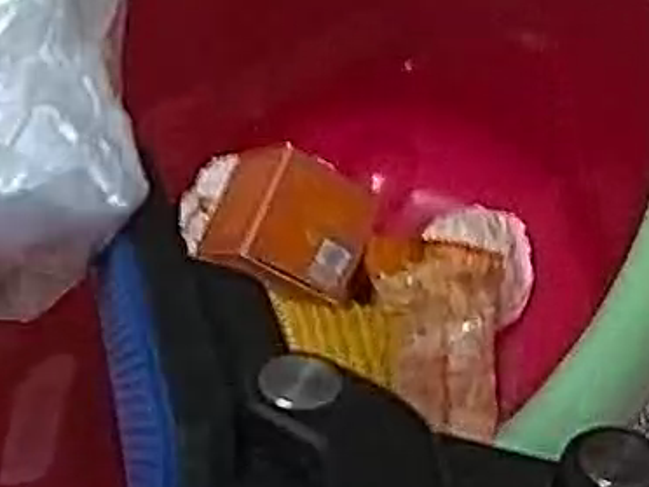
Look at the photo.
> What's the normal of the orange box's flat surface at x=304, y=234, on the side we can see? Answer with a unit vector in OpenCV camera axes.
x=0.51, y=0.07, z=-0.86
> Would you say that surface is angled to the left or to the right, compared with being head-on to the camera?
Right
